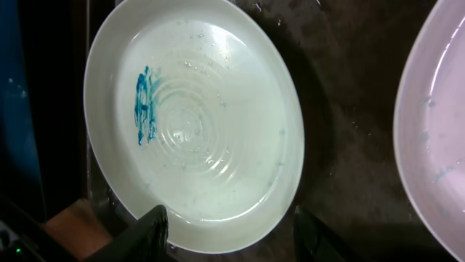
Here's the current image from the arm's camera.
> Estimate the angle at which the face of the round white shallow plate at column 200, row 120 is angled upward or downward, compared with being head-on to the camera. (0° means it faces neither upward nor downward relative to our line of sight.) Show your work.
Normal (right, down, forward): (-0.45, 0.24, -0.86)
Result: 14° down
